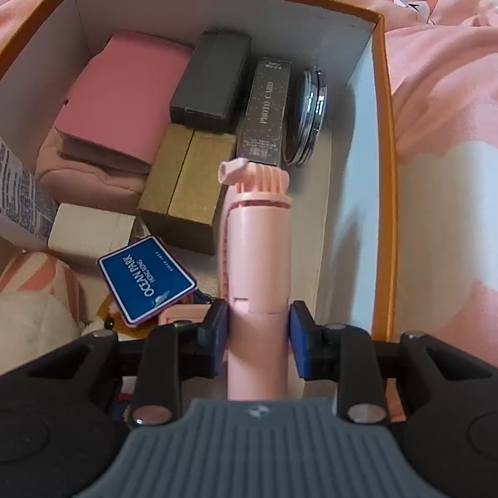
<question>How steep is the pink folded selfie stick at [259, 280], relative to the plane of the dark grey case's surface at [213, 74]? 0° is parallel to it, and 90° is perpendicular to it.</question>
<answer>11 degrees</answer>
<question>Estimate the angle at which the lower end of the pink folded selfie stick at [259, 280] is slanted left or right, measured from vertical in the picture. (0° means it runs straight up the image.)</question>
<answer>0 degrees</answer>
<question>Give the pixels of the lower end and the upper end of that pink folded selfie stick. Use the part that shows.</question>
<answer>[258, 400] and [260, 160]</answer>
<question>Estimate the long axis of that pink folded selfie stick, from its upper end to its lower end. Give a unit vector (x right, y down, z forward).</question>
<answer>(-0.01, 1.00, -0.05)</answer>
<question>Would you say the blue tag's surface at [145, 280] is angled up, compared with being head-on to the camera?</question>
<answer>yes</answer>
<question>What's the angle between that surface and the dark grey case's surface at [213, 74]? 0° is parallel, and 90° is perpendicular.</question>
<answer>26 degrees</answer>
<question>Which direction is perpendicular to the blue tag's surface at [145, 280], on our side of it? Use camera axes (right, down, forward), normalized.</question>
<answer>(-0.03, -0.63, -0.77)</answer>
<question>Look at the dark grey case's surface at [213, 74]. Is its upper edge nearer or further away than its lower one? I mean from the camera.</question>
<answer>further away</answer>
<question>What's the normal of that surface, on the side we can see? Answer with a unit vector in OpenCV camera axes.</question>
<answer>(0.04, -0.24, -0.97)</answer>
